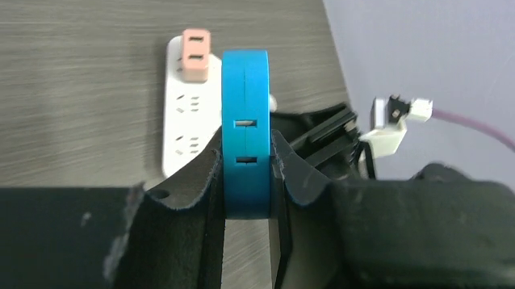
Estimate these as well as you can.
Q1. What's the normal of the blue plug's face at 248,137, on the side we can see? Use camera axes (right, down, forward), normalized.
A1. [0.08, 0.16, -0.98]

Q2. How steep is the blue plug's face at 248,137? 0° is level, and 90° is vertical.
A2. 37 degrees

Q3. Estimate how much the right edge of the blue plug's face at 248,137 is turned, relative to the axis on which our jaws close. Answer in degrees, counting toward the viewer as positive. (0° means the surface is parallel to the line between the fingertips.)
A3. -4

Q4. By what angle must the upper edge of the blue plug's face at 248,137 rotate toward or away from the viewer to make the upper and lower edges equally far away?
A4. turn it away from the viewer by 8 degrees

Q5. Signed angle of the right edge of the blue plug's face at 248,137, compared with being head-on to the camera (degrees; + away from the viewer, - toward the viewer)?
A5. 3

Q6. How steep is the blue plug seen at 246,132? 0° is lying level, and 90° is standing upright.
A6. 14 degrees

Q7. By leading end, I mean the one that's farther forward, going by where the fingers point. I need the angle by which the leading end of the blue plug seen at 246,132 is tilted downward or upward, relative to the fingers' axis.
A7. up by 41 degrees

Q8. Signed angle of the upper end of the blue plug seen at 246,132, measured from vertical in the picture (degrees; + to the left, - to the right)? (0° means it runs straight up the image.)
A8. 1

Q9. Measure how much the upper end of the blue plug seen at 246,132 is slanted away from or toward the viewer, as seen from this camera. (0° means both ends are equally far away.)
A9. toward by 8 degrees

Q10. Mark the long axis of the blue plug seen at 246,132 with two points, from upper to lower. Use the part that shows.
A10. 246,49 and 247,219

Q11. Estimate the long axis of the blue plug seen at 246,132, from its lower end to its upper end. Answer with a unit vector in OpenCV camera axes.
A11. [-0.01, -0.99, -0.16]

